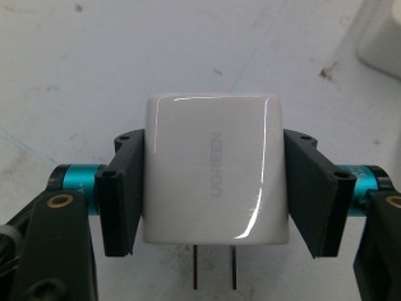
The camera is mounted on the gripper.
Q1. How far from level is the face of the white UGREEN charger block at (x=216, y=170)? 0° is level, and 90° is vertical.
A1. 7°

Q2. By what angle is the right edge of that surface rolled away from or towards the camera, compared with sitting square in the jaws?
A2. towards by 3°

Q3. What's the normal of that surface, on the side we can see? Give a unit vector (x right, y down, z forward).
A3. (-0.01, -0.16, -0.99)

